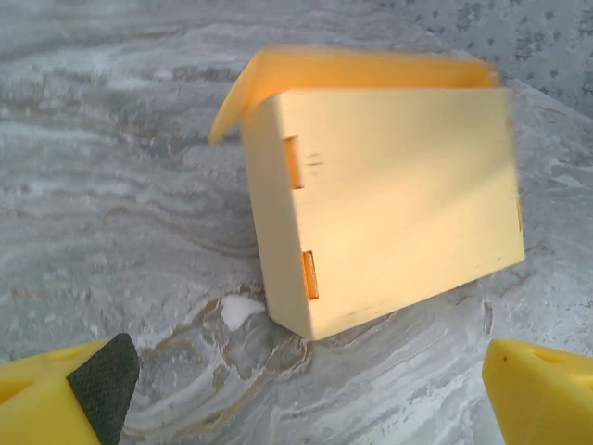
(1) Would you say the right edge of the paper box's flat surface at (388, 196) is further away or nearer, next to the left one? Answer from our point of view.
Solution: further away
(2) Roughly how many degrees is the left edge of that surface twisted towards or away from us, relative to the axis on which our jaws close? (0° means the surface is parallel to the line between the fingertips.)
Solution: towards us by 27 degrees
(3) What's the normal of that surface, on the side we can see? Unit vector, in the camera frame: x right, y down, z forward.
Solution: [0.43, 0.02, -0.90]
